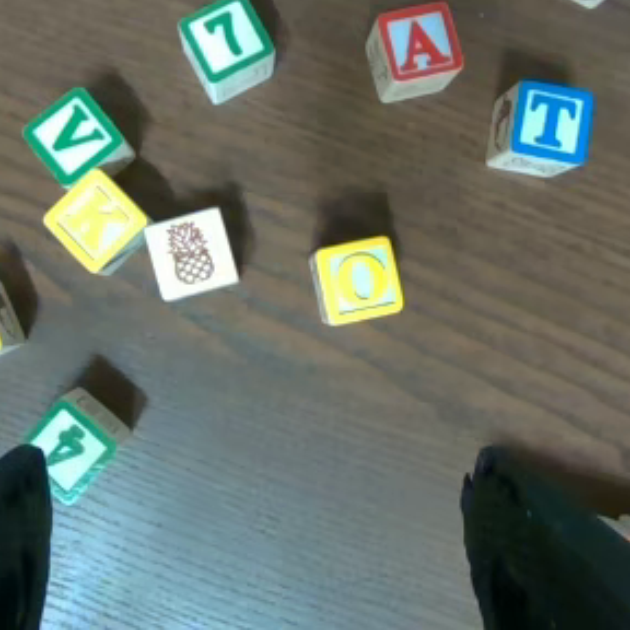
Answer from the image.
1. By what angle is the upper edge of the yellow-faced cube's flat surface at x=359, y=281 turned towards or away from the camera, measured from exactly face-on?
0°
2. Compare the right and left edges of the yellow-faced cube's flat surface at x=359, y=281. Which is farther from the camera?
right
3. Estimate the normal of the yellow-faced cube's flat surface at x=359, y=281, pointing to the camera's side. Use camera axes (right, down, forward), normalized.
(0.08, 0.04, -1.00)
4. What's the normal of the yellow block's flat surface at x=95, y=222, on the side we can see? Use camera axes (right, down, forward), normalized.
(0.09, 0.03, -1.00)
